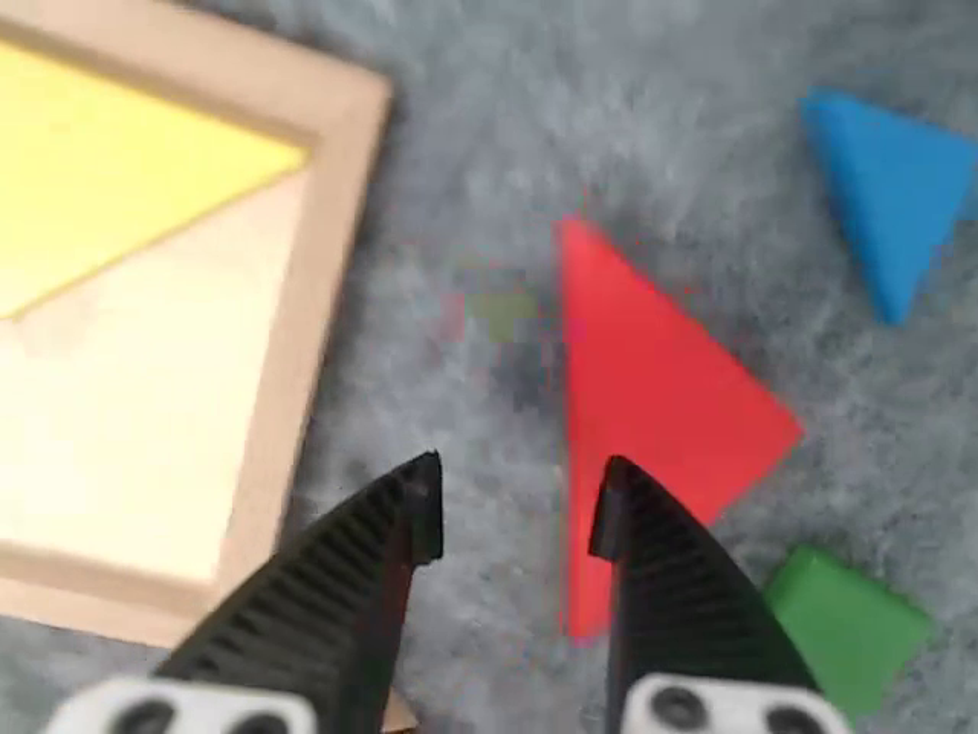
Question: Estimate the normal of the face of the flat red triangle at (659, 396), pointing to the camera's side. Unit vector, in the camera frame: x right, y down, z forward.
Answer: (0.04, 0.31, -0.95)

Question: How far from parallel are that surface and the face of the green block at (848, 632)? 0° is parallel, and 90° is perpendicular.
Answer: 2°

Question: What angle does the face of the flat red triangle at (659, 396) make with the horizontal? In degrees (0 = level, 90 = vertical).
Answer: 2°

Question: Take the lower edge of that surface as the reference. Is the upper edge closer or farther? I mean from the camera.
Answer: Closer

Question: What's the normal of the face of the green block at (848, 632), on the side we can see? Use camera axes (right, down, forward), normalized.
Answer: (0.03, 0.27, -0.96)

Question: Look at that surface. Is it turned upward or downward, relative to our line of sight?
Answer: Down

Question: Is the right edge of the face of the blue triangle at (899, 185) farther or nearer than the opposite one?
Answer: Farther

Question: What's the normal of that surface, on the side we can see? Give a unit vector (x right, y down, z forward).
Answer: (0.10, 0.30, -0.95)

